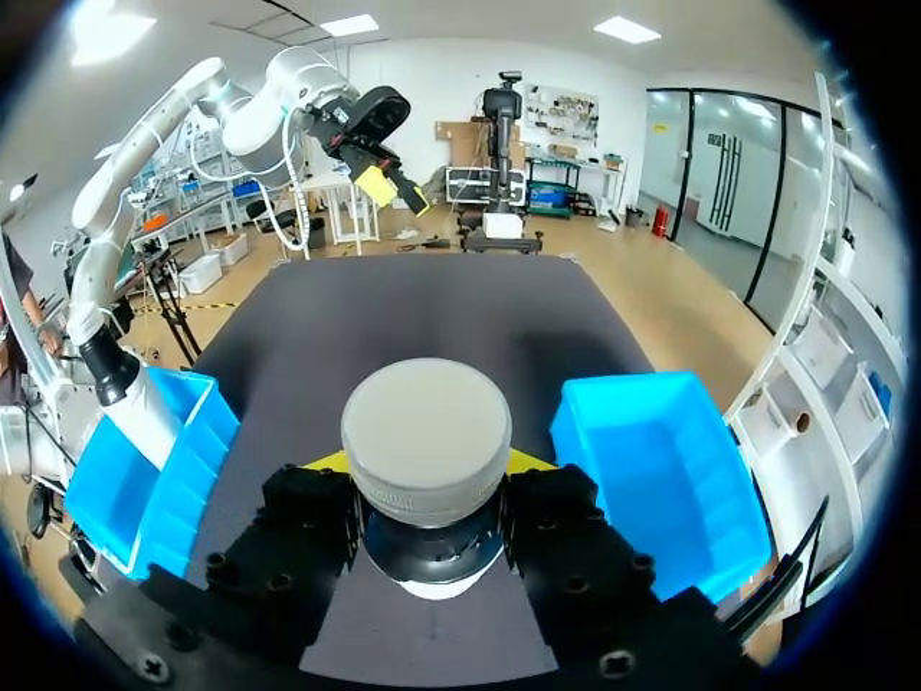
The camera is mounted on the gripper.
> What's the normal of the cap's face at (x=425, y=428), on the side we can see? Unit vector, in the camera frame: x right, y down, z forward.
x=0.06, y=-0.65, z=-0.76
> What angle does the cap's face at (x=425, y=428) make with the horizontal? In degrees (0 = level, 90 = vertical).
9 degrees
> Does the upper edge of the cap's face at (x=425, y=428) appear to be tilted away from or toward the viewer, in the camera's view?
away from the viewer
